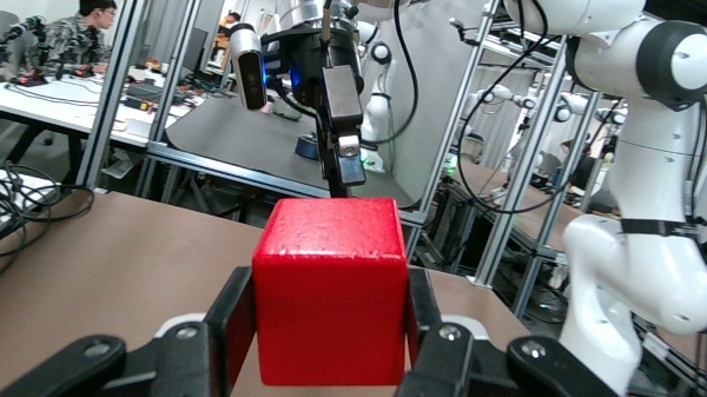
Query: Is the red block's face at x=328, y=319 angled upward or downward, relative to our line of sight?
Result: down
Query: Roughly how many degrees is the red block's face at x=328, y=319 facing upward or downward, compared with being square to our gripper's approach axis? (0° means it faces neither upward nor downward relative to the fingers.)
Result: 7° down
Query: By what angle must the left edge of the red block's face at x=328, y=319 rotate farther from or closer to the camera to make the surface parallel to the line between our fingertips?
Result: 0°
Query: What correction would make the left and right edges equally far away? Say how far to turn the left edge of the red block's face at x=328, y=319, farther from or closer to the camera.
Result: turn it 4° closer to the camera
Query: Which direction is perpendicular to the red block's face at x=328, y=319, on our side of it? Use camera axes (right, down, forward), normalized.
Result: (0.00, 0.37, -0.93)
